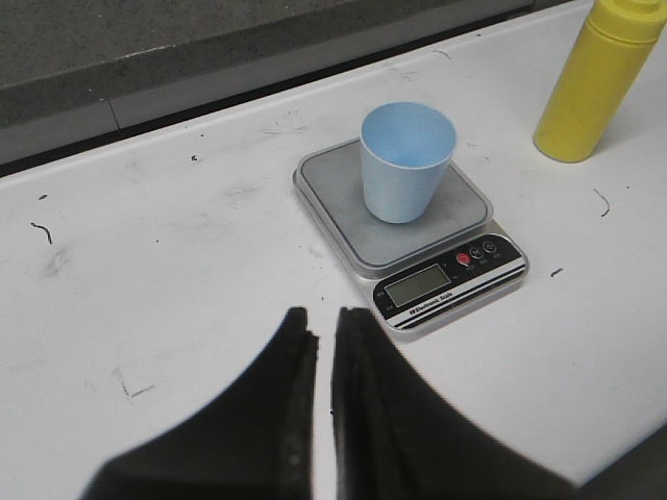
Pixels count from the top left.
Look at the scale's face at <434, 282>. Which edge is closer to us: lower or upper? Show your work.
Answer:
Normal (right, down, forward): (0.09, -0.50, -0.86)
Result: lower
